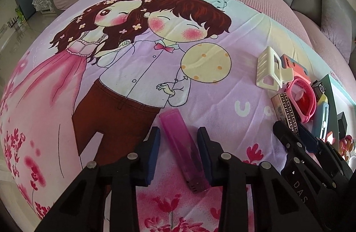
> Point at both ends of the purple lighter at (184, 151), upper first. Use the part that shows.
(169, 110) and (200, 192)
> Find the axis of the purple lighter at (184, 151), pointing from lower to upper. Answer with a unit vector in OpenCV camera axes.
(-0.34, -0.92, 0.21)
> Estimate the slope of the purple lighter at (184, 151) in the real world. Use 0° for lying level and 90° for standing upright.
1 degree.
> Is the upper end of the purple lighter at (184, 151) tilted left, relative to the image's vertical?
Yep.
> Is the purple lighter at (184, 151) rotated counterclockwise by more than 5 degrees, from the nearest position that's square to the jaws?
Yep.
